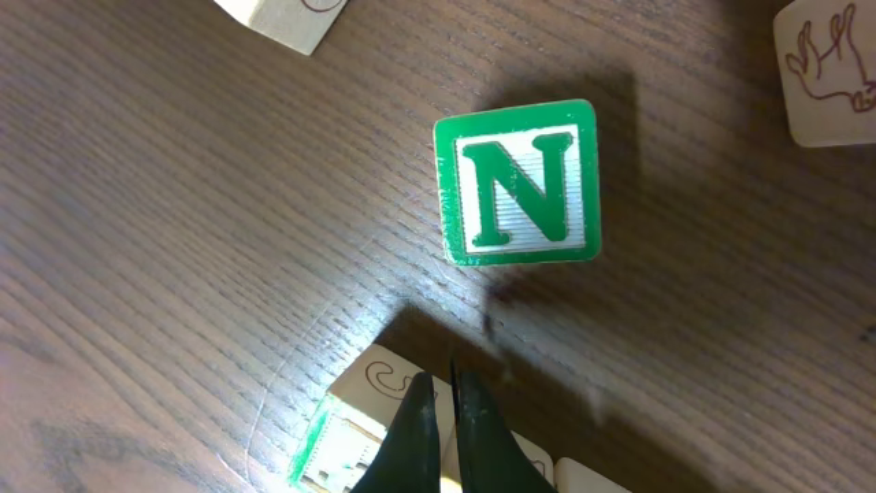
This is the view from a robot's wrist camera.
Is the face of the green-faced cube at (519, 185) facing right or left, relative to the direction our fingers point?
Left.

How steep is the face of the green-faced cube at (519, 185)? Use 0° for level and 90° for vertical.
0 deg.

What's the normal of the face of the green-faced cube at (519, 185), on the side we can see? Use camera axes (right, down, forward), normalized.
(-0.22, 0.16, -0.96)

